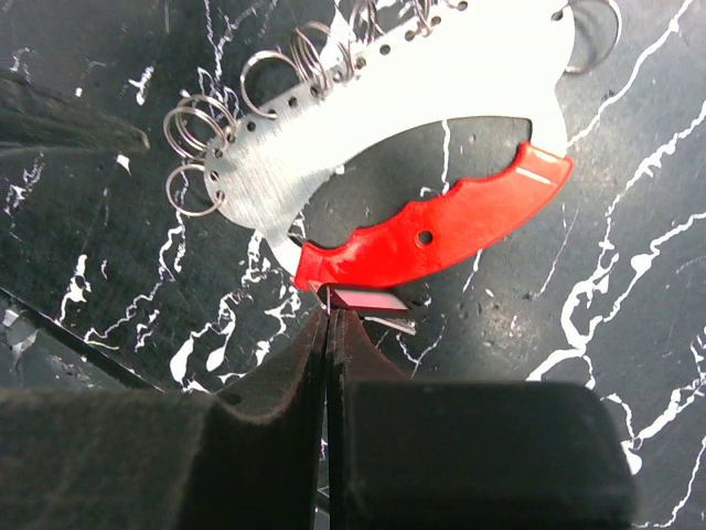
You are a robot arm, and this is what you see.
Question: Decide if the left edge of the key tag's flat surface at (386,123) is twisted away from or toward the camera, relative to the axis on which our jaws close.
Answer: Away.

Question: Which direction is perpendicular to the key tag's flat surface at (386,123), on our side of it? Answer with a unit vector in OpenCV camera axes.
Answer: (-0.15, 0.30, -0.94)

